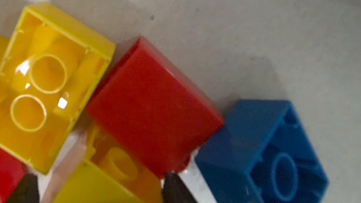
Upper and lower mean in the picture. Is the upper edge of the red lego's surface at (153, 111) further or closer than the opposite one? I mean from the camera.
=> Closer.
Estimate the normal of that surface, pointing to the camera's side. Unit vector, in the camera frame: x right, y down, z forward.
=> (0.13, 0.40, -0.91)
